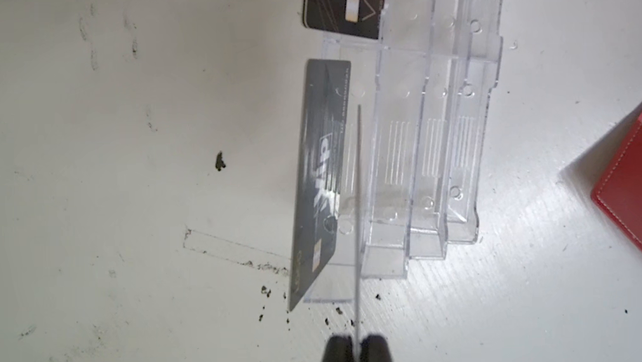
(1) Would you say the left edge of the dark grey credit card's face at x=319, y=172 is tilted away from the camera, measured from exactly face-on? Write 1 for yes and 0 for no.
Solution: 0
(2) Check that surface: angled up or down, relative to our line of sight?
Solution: Down.
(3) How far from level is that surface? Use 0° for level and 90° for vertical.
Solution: 56 deg.
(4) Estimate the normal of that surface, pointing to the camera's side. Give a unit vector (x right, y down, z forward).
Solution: (0.81, 0.20, -0.55)
